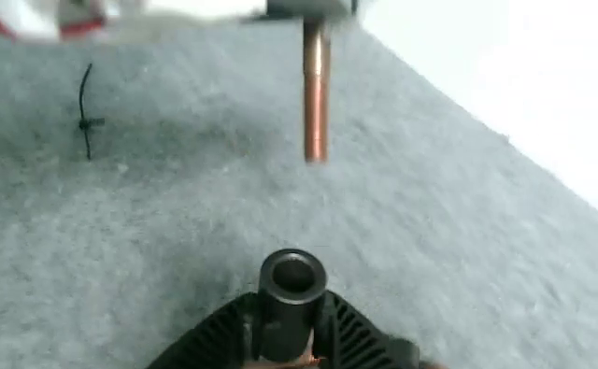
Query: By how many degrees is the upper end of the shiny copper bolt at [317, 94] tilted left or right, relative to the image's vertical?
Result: 1° right
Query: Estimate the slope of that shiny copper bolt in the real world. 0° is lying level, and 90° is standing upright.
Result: 58°
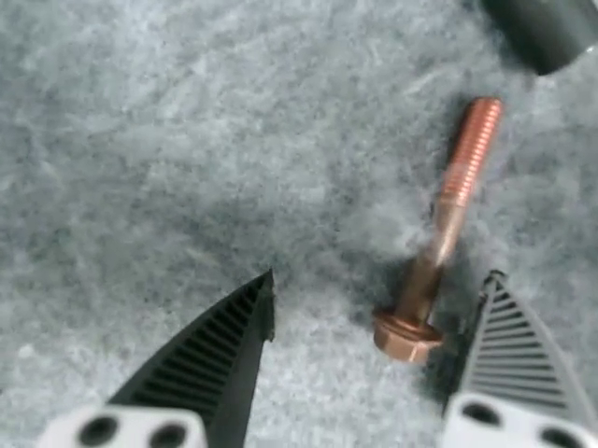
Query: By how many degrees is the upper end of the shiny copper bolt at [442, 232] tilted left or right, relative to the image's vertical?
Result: 20° right
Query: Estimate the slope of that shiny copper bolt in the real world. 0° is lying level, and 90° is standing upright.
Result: 1°
